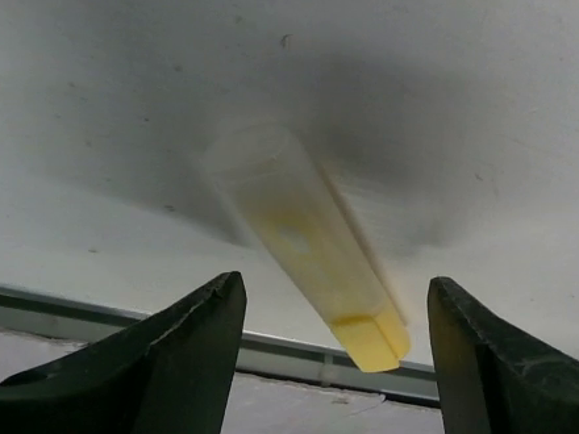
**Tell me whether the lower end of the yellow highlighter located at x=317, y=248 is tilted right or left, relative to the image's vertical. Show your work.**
Ends: lower x=394, y=368; upper x=241, y=127
Result: Right.

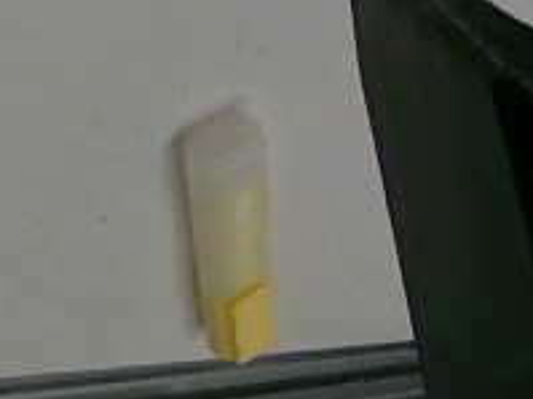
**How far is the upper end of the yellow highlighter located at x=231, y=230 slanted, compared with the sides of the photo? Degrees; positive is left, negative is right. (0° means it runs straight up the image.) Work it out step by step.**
Ends: upper x=218, y=109; lower x=245, y=360
Result: 6

